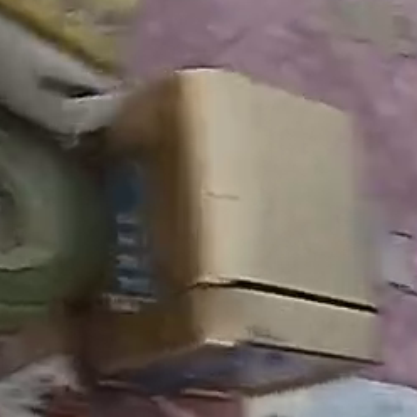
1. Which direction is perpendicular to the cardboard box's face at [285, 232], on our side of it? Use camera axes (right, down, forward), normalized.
x=0.61, y=-0.32, z=-0.72
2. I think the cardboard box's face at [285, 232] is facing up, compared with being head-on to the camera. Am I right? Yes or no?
Yes
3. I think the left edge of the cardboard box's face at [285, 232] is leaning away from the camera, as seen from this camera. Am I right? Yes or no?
No
